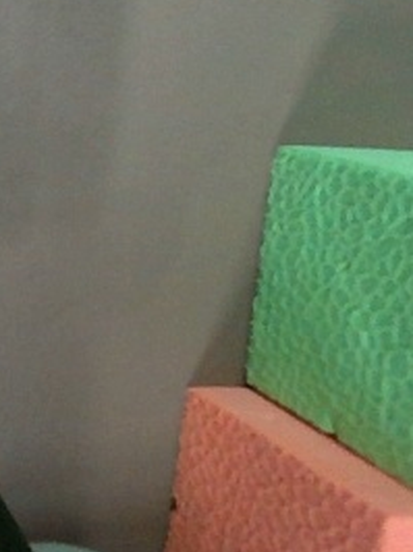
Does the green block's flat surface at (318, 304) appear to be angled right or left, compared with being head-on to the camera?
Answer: Left
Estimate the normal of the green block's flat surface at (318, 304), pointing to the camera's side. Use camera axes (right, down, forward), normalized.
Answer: [-0.84, -0.01, -0.55]
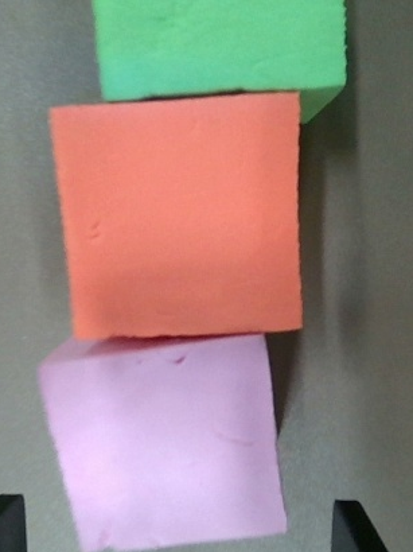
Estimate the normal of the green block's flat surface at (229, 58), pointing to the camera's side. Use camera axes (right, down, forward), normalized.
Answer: [0.00, 0.14, -0.99]
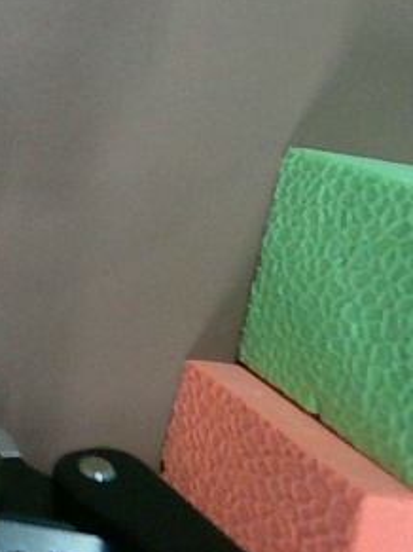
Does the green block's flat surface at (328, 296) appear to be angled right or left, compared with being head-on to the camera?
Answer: Left
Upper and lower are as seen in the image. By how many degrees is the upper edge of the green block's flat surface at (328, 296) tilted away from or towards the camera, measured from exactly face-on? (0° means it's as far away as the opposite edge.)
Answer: 6 degrees away
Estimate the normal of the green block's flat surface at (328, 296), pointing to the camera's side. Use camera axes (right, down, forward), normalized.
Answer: [-0.82, -0.09, -0.57]
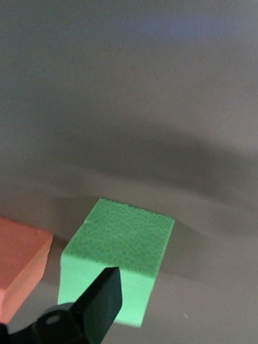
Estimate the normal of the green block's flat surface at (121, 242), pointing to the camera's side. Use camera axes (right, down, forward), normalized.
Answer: [0.17, -0.81, -0.56]
